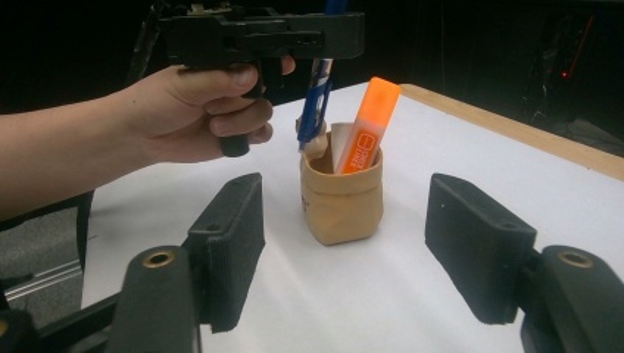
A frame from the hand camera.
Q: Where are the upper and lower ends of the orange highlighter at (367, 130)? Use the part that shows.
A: (388, 81) and (348, 177)
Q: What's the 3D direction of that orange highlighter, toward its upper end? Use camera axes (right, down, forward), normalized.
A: [0.38, -0.92, -0.05]
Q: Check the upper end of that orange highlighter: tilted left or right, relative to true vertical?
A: Right.
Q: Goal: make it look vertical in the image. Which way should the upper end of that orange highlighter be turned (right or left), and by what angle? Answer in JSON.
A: {"turn": "left", "degrees": 23}
